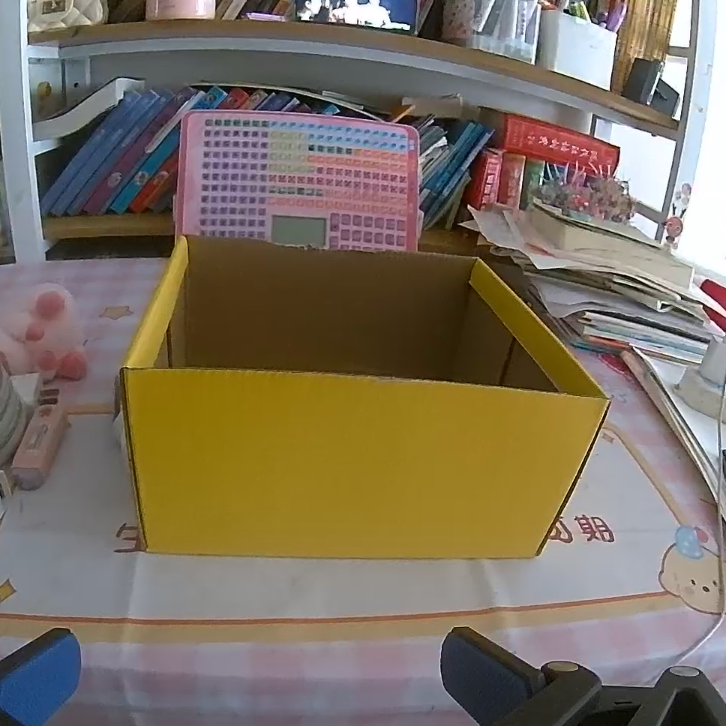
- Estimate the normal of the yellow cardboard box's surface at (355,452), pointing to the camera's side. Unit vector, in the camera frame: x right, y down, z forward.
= [0.16, 0.49, -0.86]
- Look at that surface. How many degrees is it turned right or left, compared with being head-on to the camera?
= 10° right.
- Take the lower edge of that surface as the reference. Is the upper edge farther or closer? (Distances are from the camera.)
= Closer.
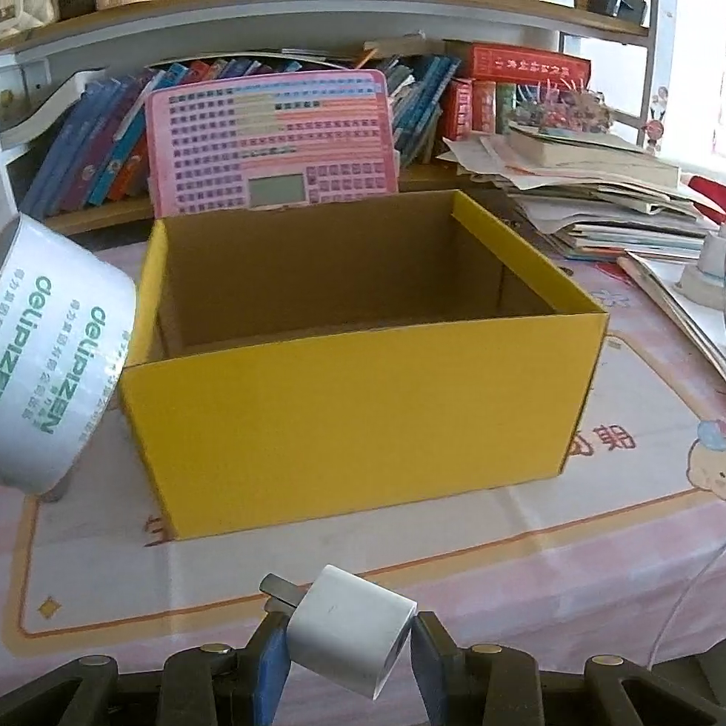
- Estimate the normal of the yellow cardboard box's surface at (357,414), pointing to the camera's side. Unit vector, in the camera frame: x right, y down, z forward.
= [0.23, 0.54, -0.81]
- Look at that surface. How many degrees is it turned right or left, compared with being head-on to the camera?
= 16° right.
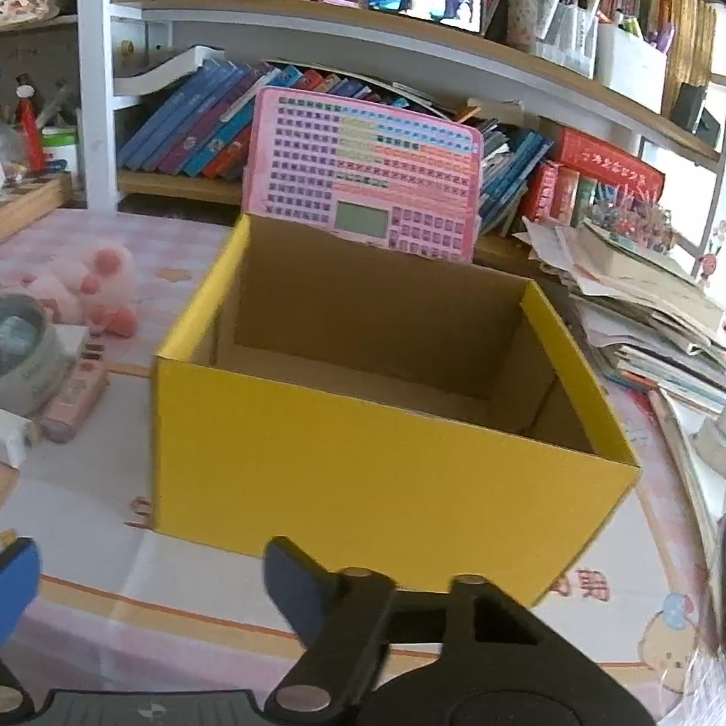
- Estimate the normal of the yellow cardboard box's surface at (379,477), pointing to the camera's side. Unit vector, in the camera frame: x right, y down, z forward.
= [0.01, 0.53, -0.85]
